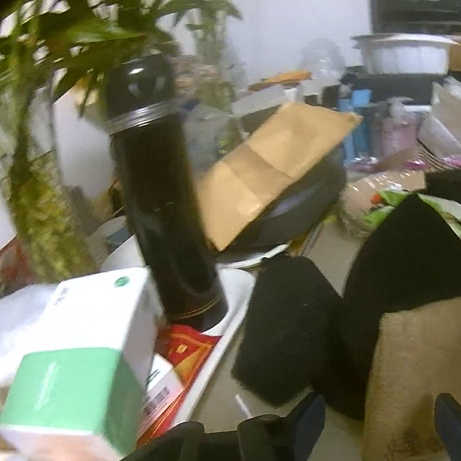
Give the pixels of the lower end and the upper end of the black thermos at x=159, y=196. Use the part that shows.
x=202, y=331 and x=136, y=58
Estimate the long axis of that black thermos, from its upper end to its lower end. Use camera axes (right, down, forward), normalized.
x=0.23, y=0.91, z=0.34
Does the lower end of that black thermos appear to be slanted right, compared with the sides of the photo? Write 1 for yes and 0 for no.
1
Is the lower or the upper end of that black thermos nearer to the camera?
The upper end.
